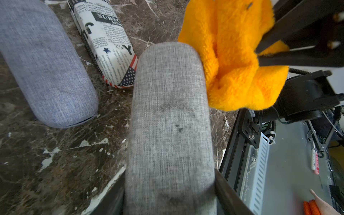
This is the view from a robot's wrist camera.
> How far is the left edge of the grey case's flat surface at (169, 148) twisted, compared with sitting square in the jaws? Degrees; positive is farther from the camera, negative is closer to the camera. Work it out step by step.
Normal (right, down, forward): [0.07, -0.31, -0.95]
Line between the fingertips: [1.00, 0.00, 0.01]
Result: -3
